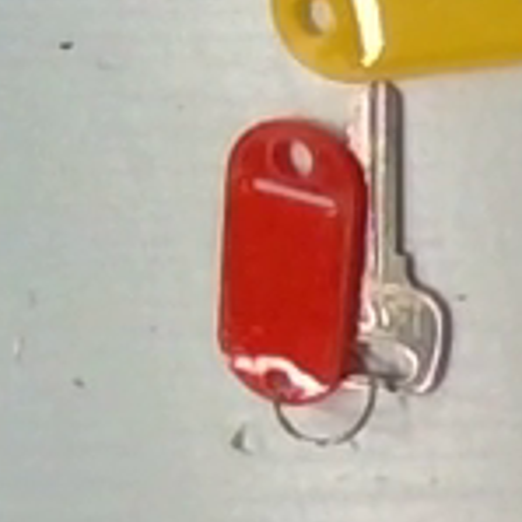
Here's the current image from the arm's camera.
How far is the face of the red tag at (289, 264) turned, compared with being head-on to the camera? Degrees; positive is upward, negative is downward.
-10
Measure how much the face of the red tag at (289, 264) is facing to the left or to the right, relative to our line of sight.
27 deg left
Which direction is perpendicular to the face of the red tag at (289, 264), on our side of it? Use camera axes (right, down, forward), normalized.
(-0.46, 0.16, -0.88)
